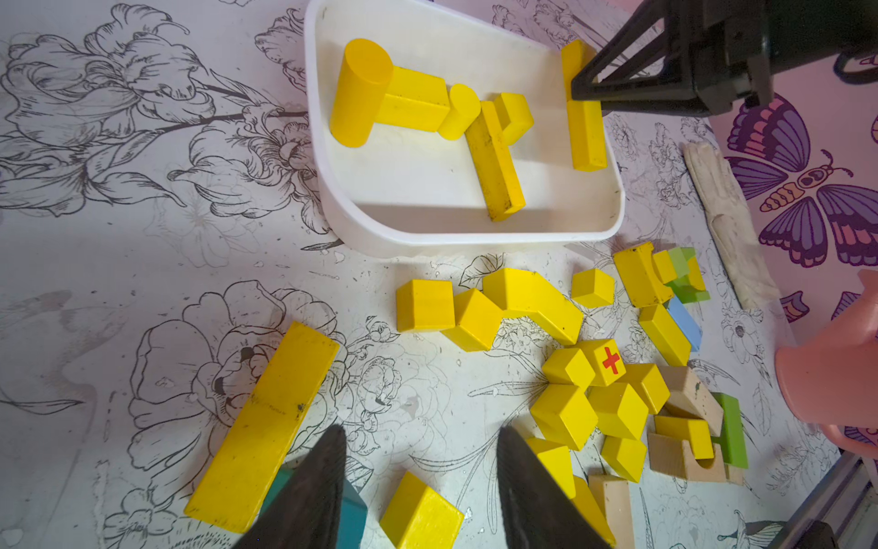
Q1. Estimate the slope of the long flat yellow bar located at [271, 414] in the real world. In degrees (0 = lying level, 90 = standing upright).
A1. 0°

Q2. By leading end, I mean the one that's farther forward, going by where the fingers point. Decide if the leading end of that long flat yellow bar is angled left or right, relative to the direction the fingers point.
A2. Right

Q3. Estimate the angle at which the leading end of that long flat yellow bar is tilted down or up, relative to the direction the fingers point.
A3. 36° up

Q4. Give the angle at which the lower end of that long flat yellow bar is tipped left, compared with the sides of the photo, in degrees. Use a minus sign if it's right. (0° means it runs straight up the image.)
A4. 28

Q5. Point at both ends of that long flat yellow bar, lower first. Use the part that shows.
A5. [212, 525] and [316, 331]

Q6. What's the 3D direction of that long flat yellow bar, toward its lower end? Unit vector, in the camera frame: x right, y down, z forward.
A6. [-0.35, 0.83, -0.43]

